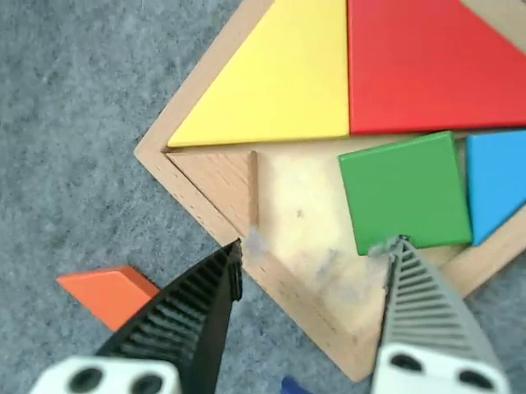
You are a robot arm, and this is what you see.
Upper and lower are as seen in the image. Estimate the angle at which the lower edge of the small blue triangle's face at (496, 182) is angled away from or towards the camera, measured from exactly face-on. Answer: Away from the camera by 5 degrees.
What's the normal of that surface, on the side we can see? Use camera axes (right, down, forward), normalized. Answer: (-0.29, 0.11, -0.95)
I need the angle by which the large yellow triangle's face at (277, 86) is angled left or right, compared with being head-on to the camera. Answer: Left by 15 degrees.
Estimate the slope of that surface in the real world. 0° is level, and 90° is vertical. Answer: 1 degree.
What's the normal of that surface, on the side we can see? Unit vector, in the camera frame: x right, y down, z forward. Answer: (-0.29, 0.09, -0.95)
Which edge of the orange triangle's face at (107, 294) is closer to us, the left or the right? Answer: The right edge.
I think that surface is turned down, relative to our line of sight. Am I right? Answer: Yep.
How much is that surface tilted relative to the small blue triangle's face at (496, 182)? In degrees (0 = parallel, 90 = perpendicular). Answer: 1 degree.
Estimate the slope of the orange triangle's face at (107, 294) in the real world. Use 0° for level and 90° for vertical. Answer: 0 degrees.
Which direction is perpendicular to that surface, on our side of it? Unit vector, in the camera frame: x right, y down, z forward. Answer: (-0.31, 0.10, -0.95)
